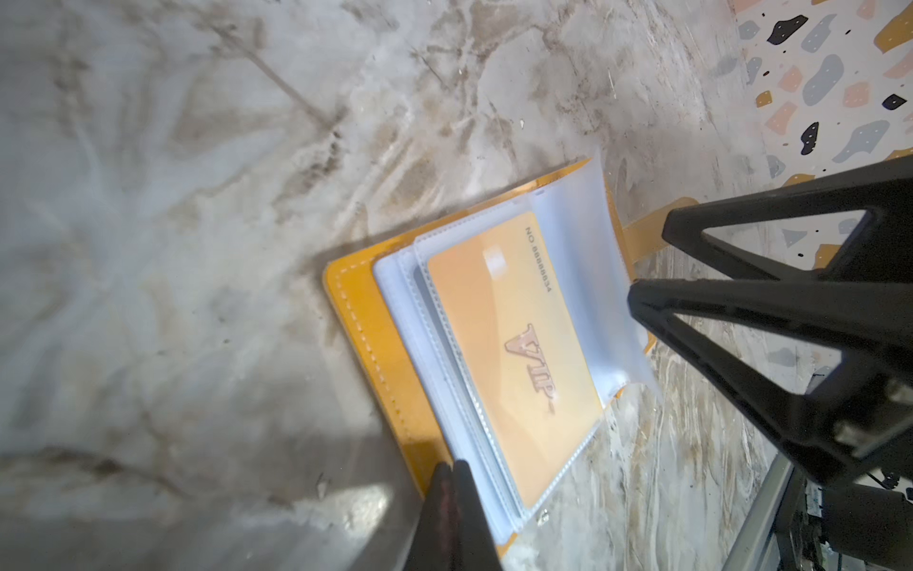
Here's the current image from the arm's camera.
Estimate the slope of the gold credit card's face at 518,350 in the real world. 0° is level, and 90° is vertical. 2 deg
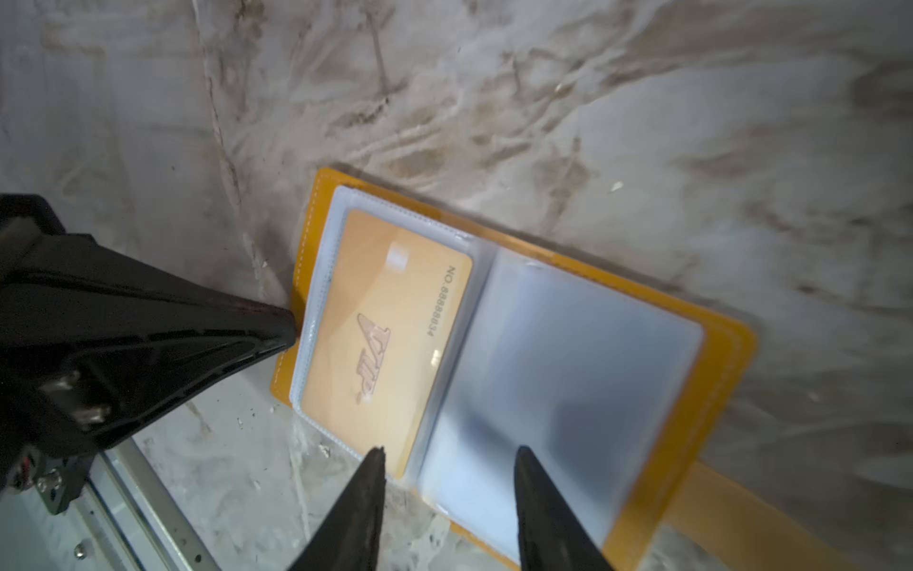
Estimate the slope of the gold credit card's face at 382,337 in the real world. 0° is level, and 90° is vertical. 2 deg
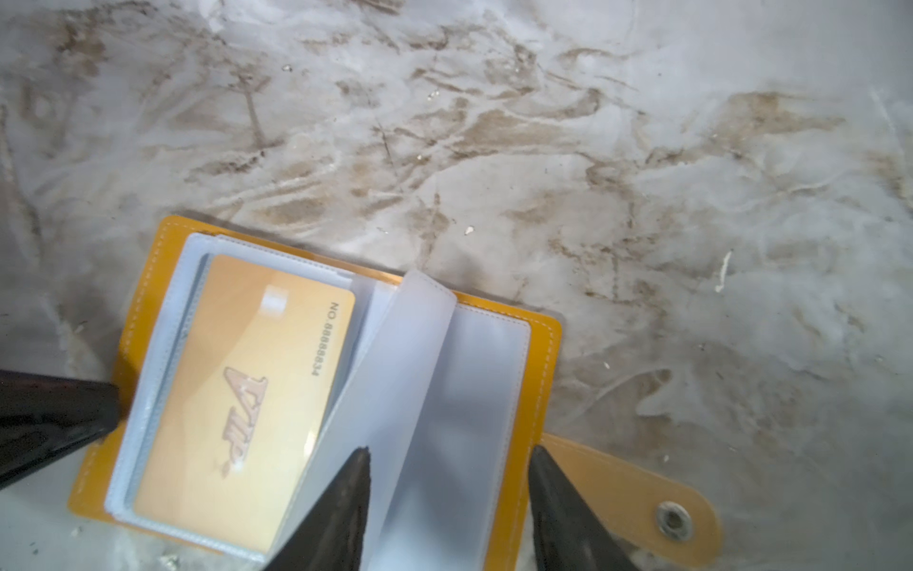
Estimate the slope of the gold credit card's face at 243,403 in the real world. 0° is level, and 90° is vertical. 0 deg
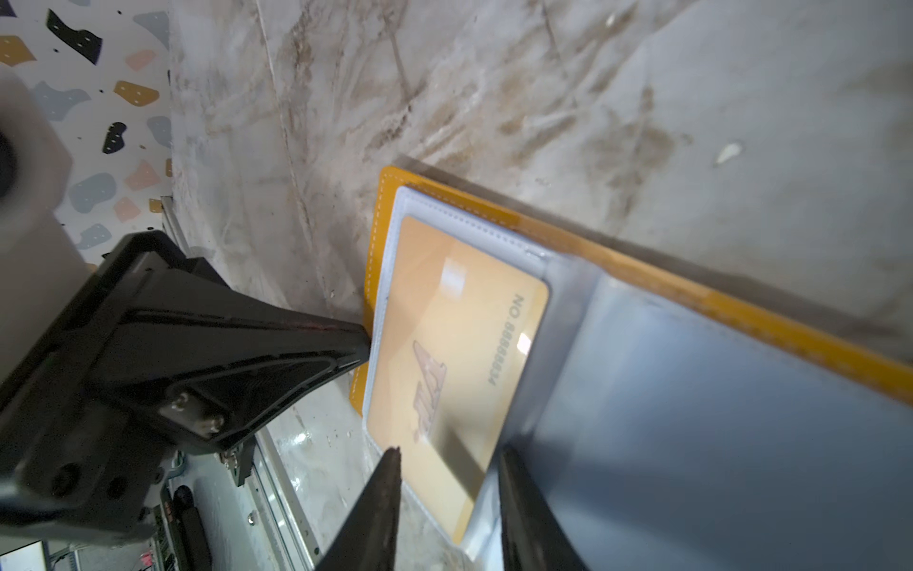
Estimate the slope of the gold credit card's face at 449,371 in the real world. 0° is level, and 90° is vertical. 2 deg
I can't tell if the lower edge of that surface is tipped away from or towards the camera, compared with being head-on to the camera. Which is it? Away
